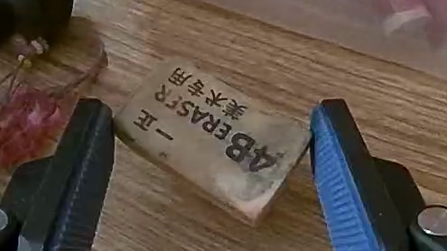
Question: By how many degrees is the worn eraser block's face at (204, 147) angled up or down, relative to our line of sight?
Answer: 21 degrees up

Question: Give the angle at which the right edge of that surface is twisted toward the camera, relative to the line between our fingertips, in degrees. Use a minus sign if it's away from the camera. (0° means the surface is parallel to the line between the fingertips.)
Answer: 4

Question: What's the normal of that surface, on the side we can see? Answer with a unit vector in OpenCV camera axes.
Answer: (-0.03, -0.40, -0.92)

